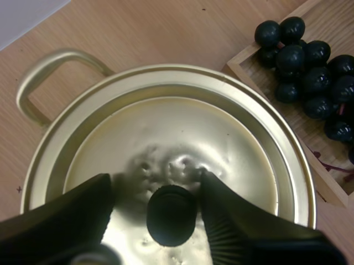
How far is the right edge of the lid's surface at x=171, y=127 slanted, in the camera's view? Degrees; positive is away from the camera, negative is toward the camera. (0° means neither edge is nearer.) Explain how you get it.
Normal (right, down, forward): [0.01, -0.05, -1.00]
Result: -1
